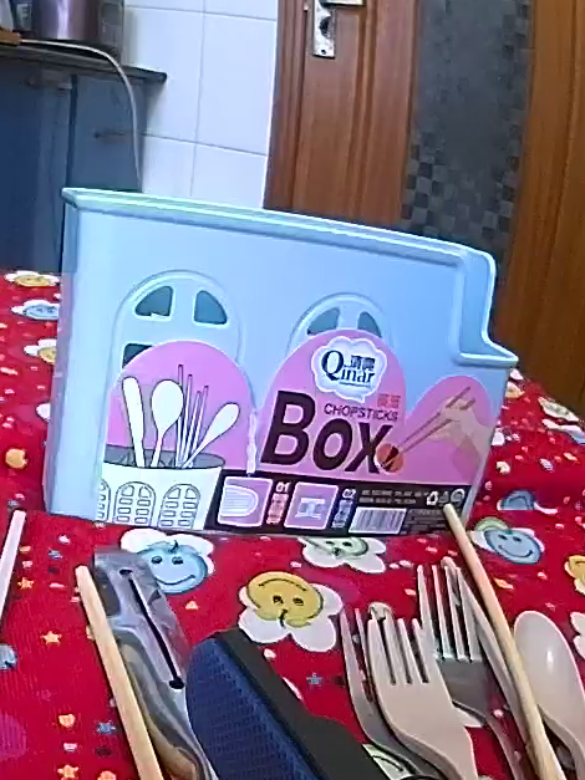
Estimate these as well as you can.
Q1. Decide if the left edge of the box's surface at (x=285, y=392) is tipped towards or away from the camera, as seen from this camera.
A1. Towards the camera.

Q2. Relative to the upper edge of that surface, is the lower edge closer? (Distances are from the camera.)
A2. No.

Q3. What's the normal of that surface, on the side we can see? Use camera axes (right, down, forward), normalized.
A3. (0.37, 0.31, -0.88)

